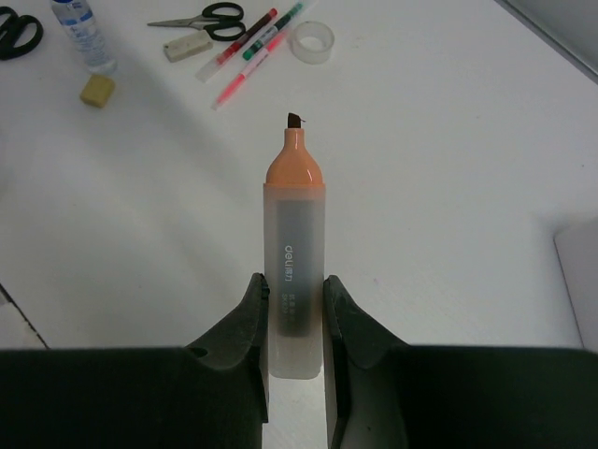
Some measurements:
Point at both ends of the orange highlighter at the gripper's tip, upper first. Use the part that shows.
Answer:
(294, 113) and (298, 379)
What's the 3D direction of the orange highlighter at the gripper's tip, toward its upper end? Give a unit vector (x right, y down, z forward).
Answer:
x=-0.01, y=-0.98, z=-0.20
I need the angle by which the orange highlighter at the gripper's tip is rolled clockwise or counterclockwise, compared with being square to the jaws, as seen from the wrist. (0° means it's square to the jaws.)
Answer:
0 degrees
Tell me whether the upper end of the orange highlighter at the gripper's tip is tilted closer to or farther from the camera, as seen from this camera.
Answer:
Closer
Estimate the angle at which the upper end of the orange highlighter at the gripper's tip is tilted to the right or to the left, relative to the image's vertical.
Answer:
1 degree left
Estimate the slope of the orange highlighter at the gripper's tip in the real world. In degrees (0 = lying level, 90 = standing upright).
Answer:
30 degrees
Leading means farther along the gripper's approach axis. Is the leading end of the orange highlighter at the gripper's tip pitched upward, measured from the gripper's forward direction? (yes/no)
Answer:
Yes
